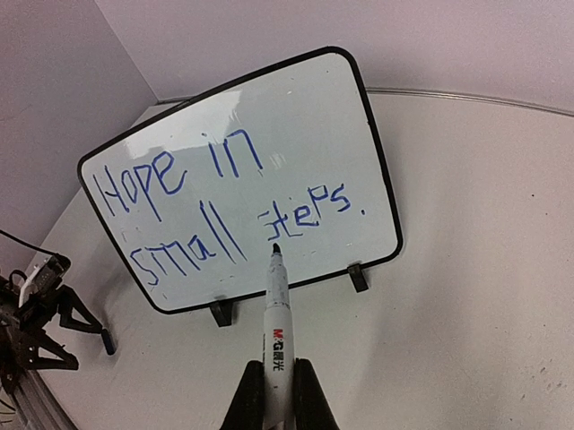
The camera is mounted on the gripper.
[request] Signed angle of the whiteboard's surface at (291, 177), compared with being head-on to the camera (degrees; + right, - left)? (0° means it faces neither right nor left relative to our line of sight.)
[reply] 2
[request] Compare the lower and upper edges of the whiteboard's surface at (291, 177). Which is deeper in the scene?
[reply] The lower edge.
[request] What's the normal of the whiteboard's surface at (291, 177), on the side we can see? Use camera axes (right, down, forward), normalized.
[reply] [0.03, 0.42, -0.91]
